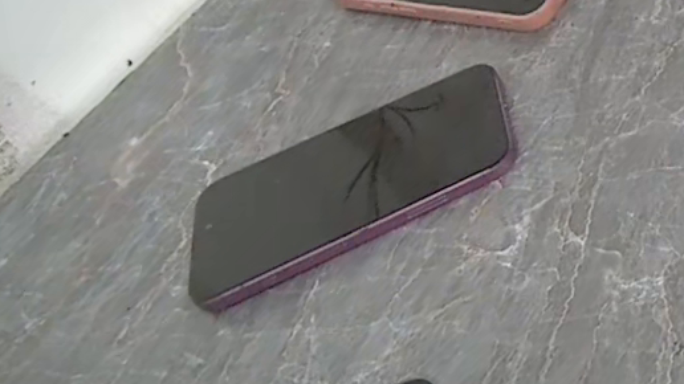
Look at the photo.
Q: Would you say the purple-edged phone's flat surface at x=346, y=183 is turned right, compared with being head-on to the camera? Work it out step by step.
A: Normal (right, down, forward): (-0.51, -0.58, -0.63)
Result: no
